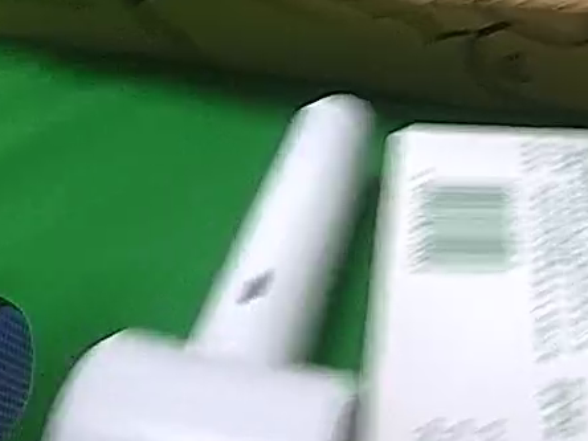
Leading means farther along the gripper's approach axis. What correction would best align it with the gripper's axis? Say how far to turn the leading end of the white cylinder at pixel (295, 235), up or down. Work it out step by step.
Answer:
Ends: upper (350, 95); lower (241, 373)
Axis, lower to upper (right, down, forward): [0.27, -0.66, 0.70]
Fingers: [0.08, -0.44, 0.90]
Result: Turn it 17 deg down.
